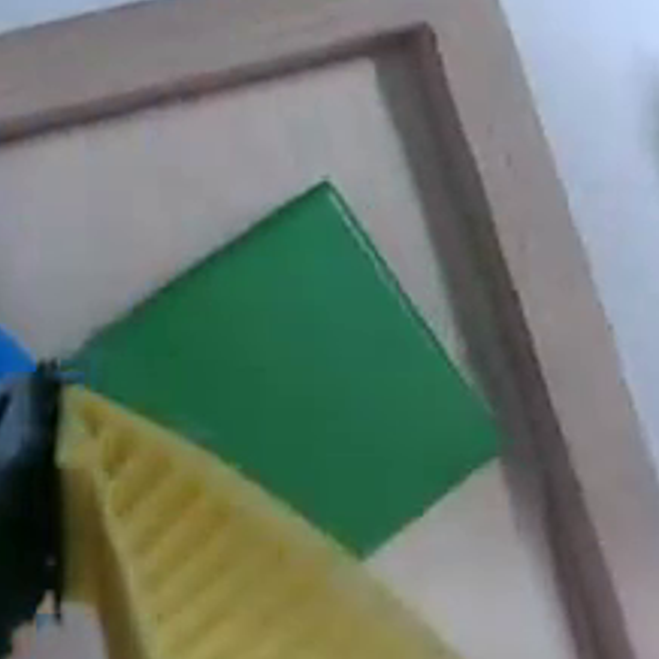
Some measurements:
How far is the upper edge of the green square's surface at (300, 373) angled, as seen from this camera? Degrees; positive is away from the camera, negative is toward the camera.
3

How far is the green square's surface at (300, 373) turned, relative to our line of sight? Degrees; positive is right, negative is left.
16

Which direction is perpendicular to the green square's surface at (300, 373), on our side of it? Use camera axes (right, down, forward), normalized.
[0.29, -0.08, -0.95]

